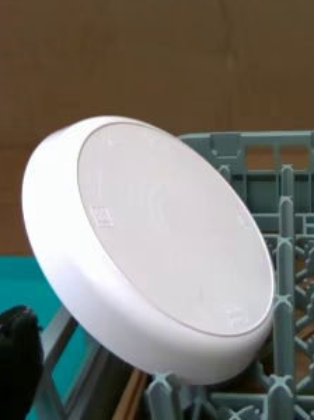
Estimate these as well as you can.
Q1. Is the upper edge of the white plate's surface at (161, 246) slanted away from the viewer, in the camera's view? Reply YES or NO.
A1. YES

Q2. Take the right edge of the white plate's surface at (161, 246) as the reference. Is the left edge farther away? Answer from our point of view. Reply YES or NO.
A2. NO

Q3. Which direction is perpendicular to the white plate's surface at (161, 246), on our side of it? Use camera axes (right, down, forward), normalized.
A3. (0.62, -0.55, -0.55)

